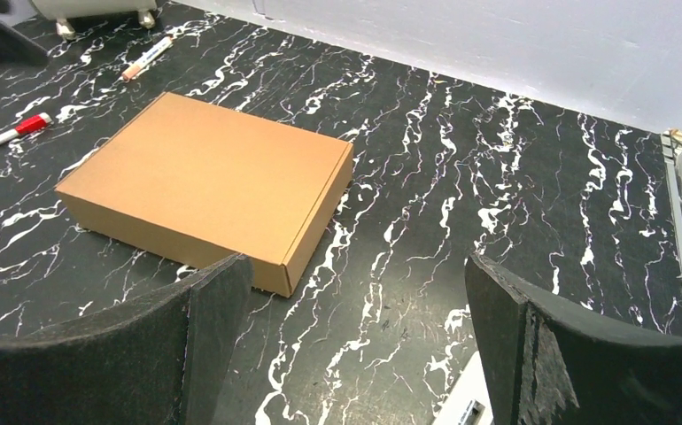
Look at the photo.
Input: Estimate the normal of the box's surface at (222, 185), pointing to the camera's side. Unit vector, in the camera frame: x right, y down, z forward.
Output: x=0.01, y=-0.61, z=-0.79
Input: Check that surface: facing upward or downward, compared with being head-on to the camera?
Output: up
